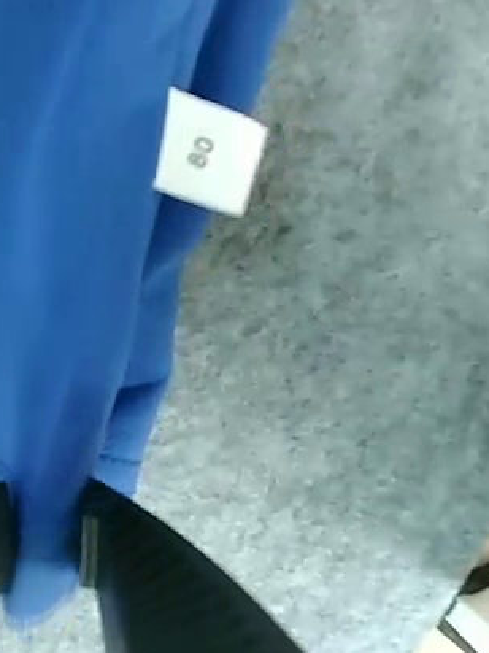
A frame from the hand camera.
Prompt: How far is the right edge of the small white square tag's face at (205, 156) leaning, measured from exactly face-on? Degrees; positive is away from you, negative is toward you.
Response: 33

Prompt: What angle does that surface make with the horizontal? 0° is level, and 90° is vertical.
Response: 10°.

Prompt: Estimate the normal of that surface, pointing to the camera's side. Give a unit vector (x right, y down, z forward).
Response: [0.57, 0.36, -0.74]

